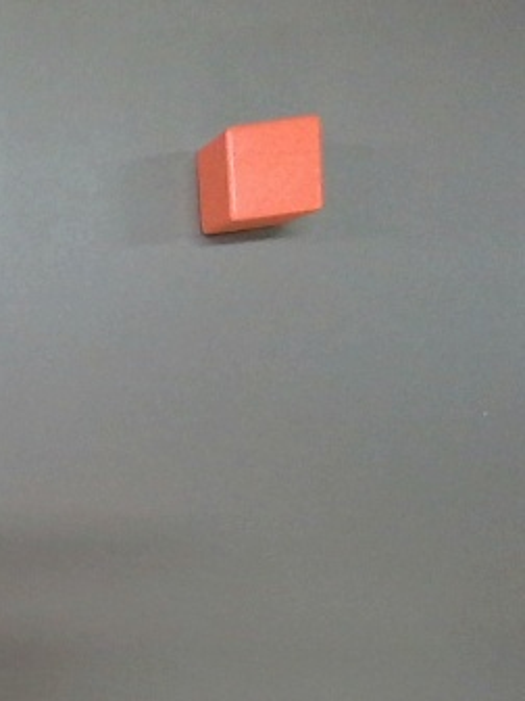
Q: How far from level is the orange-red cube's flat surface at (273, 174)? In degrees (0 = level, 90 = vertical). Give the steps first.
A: Normal (right, down, forward): x=0.33, y=0.07, z=-0.94
Up: x=0.38, y=0.00, z=-0.92
Result: 5 deg
